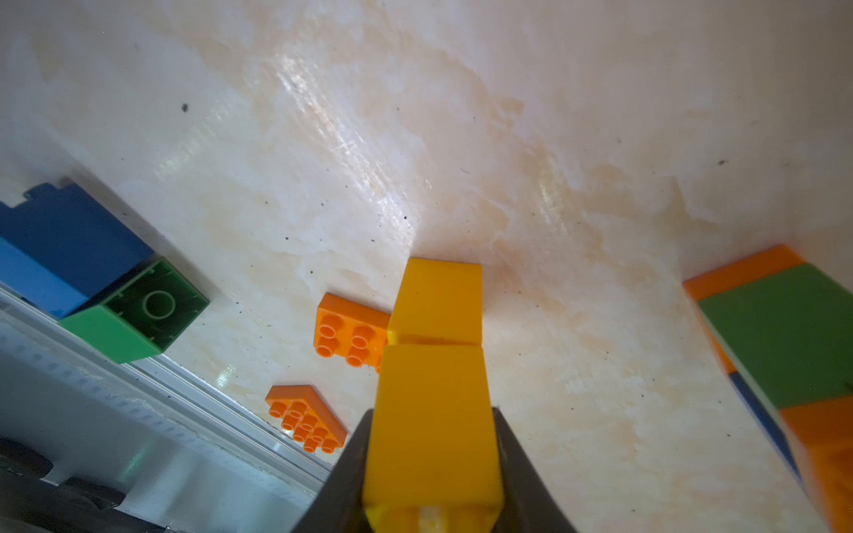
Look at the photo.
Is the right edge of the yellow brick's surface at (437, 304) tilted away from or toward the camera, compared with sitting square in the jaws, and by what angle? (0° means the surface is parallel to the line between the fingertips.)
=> Away by 5 degrees.
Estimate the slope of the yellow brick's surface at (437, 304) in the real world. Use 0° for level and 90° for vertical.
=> 88 degrees.
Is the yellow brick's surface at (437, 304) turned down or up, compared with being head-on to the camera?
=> Up.
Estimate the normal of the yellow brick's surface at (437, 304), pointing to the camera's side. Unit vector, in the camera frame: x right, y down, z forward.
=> x=0.08, y=-0.75, z=-0.65
